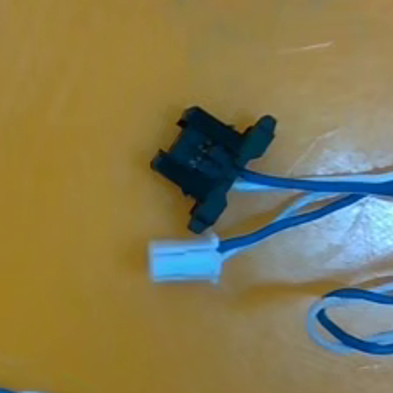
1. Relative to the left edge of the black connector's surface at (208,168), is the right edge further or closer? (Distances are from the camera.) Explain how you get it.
Normal (right, down, forward): [0.15, -0.02, -0.99]
Result: Further
